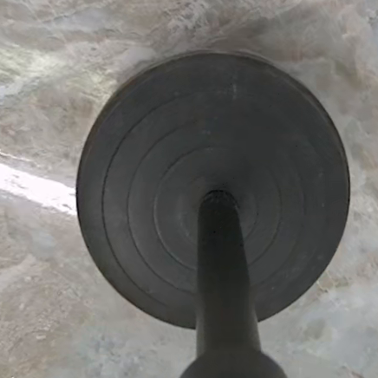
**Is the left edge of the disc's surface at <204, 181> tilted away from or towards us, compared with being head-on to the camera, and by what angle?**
3° towards

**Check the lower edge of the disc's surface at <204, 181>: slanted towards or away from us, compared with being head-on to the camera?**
away

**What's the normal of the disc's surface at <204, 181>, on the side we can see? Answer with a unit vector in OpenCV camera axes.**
[0.03, 0.23, -0.97]

